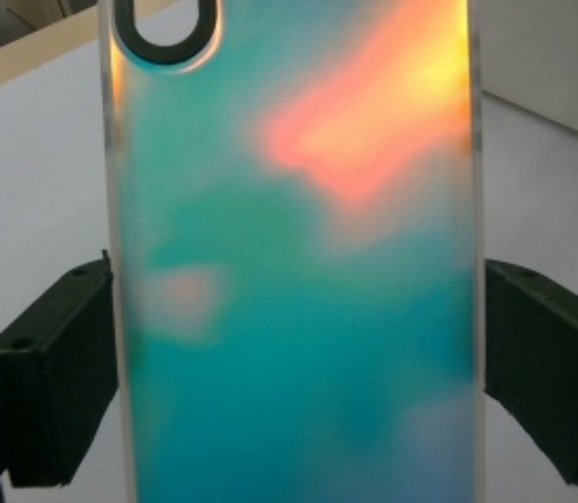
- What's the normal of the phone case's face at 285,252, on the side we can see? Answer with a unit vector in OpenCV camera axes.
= [0.06, 0.04, -1.00]
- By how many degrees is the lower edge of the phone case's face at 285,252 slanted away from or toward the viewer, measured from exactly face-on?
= 3 degrees away
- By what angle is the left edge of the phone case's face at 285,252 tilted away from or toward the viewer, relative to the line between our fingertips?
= 0 degrees
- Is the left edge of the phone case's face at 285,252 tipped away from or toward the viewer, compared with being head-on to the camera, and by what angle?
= 3 degrees toward
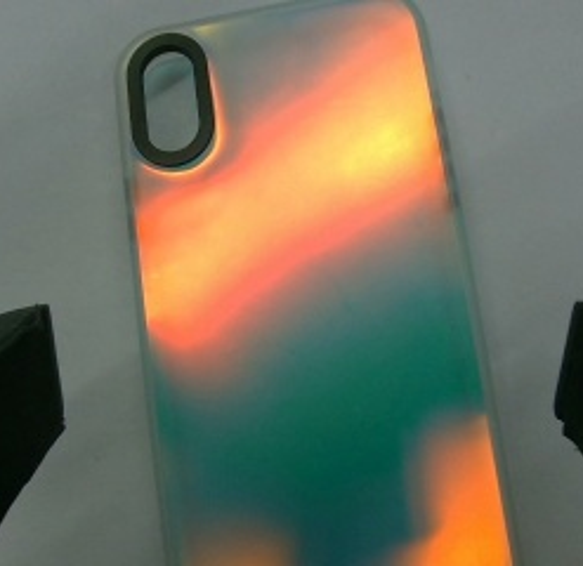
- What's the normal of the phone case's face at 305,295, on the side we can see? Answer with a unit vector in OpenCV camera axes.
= [-0.01, -0.13, -0.99]
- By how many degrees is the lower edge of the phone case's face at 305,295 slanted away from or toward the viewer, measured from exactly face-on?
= 6 degrees toward
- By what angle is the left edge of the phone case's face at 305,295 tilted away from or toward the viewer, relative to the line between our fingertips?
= 3 degrees away
